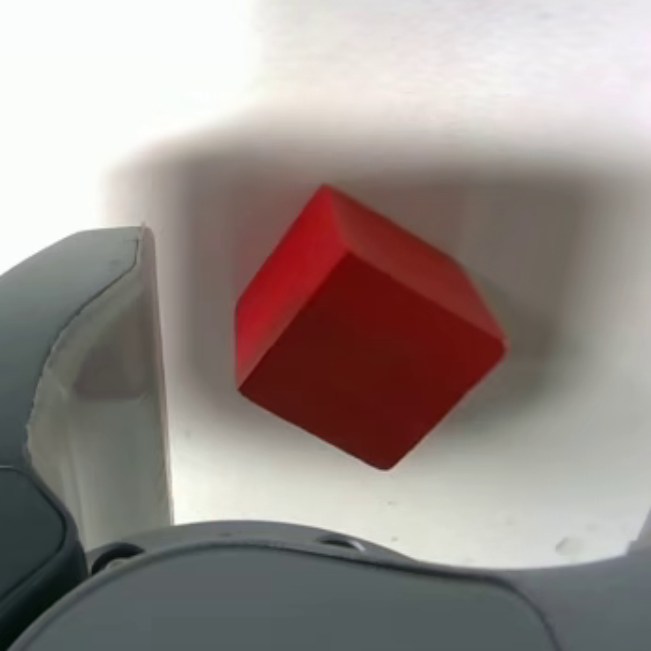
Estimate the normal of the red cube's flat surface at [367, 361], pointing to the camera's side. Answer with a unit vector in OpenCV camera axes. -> [0.09, 0.46, -0.88]
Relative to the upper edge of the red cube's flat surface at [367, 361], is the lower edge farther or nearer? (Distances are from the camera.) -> Farther
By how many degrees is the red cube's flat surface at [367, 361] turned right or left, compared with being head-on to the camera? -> 9° right
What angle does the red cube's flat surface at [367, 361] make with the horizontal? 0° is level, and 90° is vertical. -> 3°
